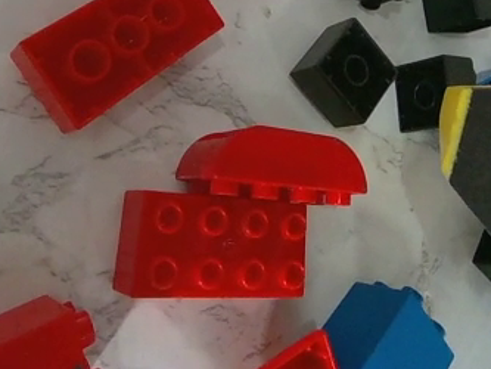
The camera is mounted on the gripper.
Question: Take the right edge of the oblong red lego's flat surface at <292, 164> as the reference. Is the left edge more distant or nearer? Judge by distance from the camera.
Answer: Nearer

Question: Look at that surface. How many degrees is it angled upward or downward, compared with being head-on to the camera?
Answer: 1 deg down

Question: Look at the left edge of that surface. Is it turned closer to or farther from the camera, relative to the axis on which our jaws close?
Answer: Closer

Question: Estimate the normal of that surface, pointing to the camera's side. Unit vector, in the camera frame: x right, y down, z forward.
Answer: (0.49, 0.04, -0.87)

